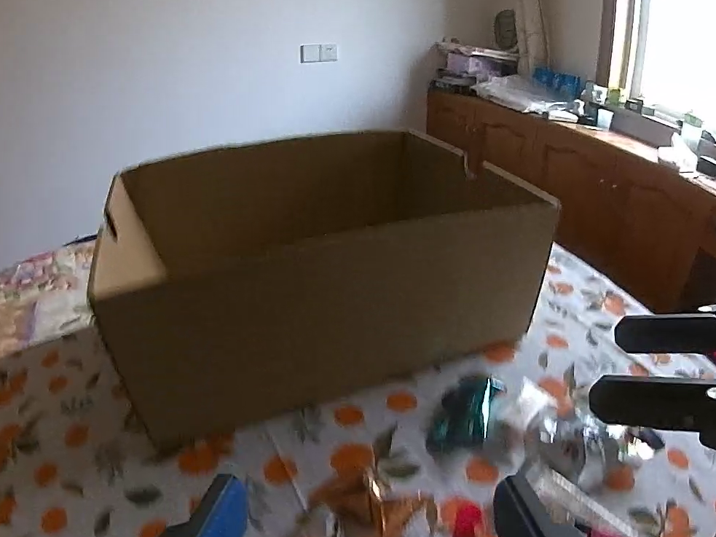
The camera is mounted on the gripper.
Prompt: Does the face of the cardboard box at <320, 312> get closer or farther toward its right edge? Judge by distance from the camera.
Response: farther

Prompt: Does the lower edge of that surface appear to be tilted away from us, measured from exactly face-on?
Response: yep

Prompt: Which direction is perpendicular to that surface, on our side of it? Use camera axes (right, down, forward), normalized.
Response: x=0.42, y=0.49, z=-0.76

